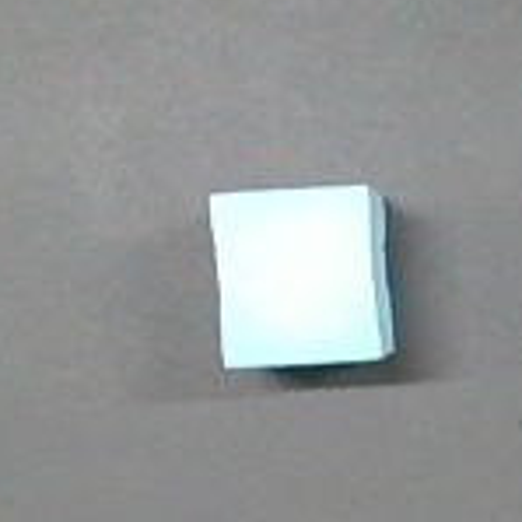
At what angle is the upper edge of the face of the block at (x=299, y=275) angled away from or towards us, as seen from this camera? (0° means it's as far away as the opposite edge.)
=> Away from us by 3 deg.
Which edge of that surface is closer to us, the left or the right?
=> The right edge.
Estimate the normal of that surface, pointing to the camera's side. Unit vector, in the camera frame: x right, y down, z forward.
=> [-0.18, -0.06, -0.98]
